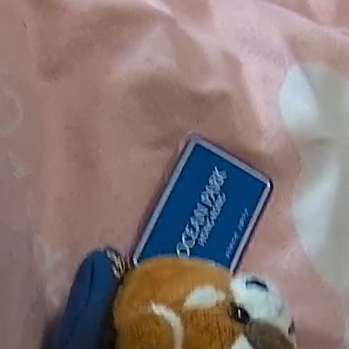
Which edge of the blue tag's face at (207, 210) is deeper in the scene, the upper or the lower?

Upper

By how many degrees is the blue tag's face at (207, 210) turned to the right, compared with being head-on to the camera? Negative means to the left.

28

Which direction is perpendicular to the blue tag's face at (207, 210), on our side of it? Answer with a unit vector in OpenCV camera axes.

x=0.41, y=-0.30, z=-0.86

